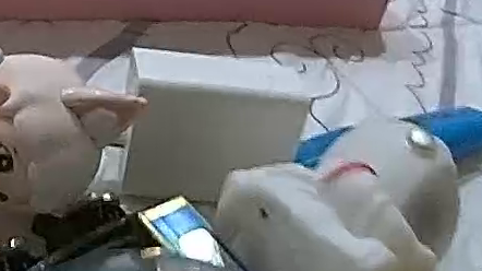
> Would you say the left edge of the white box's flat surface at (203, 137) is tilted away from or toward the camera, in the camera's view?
toward
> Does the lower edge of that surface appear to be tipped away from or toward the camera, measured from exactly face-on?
away
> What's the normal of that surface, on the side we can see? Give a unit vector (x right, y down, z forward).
x=0.22, y=0.49, z=-0.84
